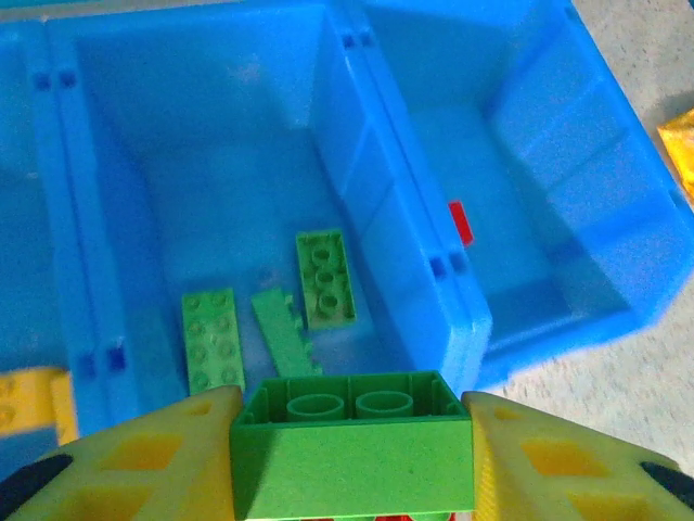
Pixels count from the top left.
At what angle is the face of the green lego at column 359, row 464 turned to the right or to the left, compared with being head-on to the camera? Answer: 4 deg right
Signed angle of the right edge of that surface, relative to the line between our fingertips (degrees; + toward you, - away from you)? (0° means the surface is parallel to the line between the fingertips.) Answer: -4
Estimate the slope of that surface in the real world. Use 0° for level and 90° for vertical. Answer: 16 deg
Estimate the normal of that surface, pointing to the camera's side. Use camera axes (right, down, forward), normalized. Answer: x=0.04, y=-0.06, z=-1.00
